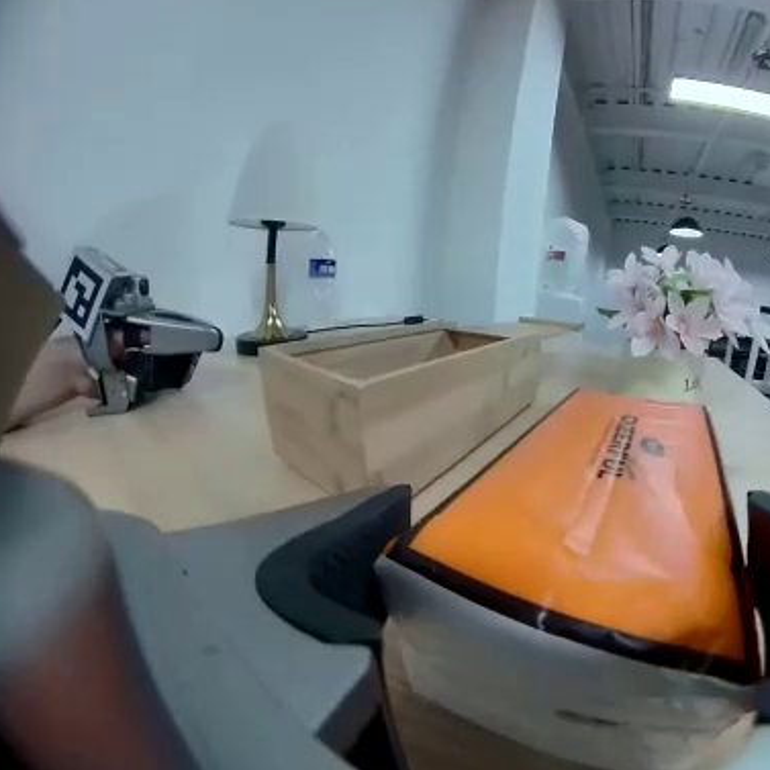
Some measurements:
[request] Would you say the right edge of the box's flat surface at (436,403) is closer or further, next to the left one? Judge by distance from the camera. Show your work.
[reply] Normal (right, down, forward): (0.65, 0.24, -0.72)
Result: further
